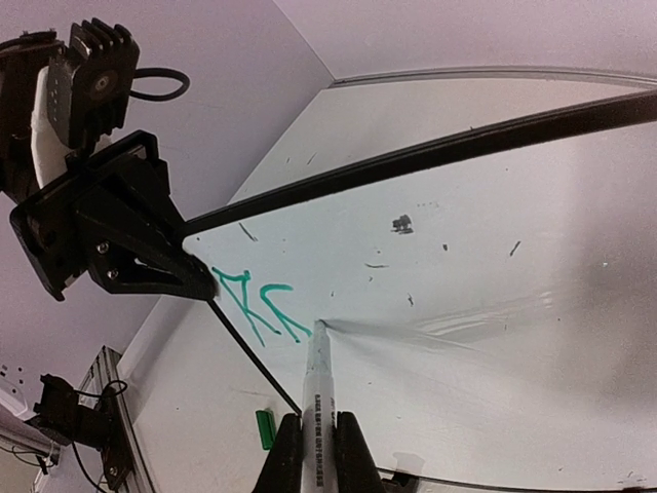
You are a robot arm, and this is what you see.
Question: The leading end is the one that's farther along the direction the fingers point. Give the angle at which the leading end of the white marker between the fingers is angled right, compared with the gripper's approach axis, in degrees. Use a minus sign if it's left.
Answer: 1

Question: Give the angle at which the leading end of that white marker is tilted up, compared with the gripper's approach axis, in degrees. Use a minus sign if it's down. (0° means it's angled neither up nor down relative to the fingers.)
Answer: -9

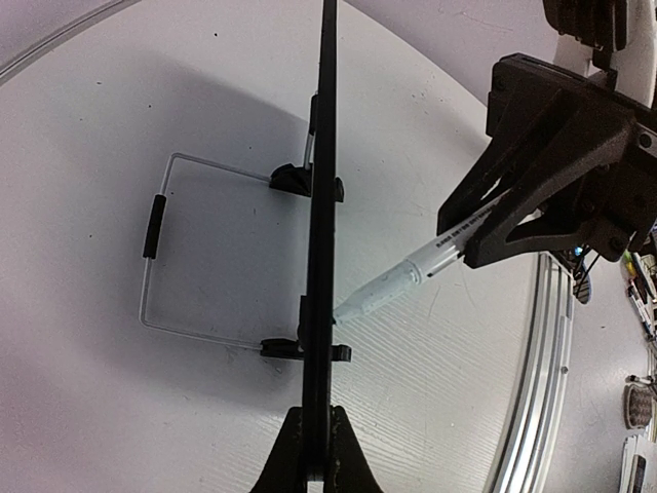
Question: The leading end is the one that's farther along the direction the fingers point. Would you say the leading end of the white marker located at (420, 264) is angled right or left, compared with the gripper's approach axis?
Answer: Right

